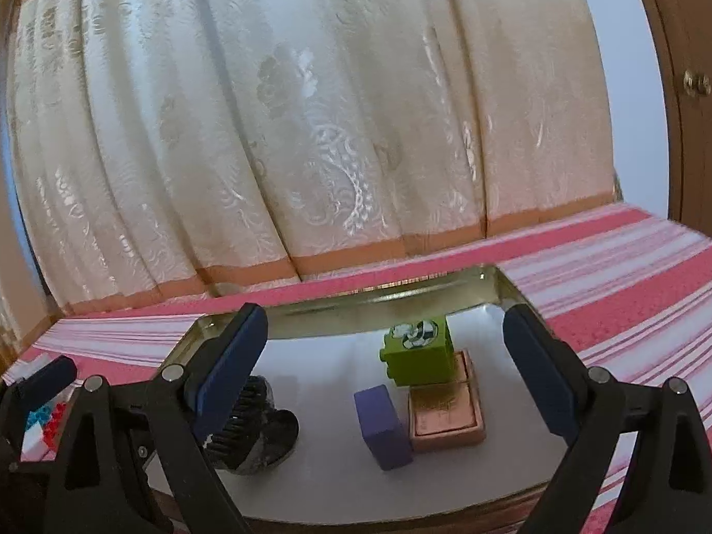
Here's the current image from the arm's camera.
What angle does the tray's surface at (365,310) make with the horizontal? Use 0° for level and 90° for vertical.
80 degrees

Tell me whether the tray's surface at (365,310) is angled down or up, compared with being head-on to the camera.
down

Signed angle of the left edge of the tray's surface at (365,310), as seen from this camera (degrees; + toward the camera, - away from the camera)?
-4

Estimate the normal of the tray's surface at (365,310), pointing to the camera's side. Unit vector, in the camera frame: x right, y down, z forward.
x=-0.09, y=0.29, z=-0.95

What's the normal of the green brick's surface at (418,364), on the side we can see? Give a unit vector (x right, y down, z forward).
x=-0.24, y=0.37, z=-0.90

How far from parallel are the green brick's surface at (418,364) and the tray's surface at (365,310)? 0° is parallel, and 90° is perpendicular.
10 degrees

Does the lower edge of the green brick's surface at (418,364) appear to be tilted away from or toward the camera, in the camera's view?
away from the camera

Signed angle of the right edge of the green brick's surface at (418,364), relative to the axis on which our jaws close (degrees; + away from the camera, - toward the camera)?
-9

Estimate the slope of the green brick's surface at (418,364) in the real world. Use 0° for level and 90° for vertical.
83 degrees

